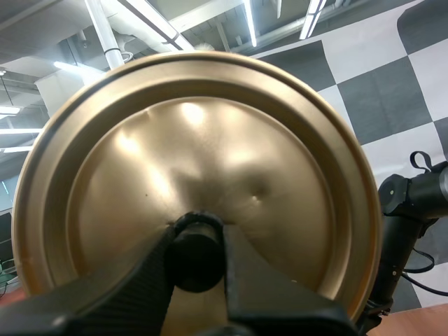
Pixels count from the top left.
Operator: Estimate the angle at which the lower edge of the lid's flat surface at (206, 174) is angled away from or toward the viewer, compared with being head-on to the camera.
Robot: 1 degree away.
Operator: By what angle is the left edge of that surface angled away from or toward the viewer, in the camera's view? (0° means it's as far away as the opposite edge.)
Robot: 5 degrees away.
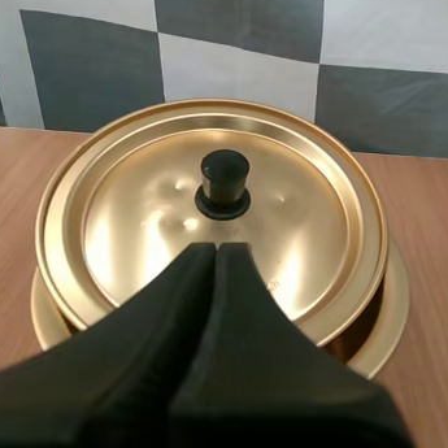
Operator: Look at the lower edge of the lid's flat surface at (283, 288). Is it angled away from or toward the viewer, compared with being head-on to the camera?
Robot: Toward.
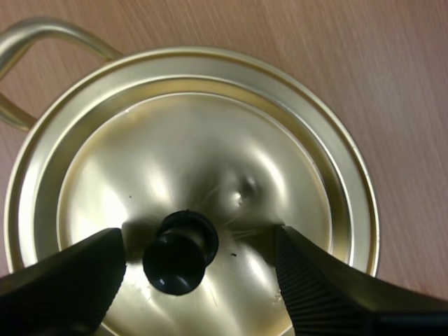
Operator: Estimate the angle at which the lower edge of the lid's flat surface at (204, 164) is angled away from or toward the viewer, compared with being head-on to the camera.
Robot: 7 degrees away.
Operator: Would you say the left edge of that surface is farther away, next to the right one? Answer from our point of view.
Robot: Yes.
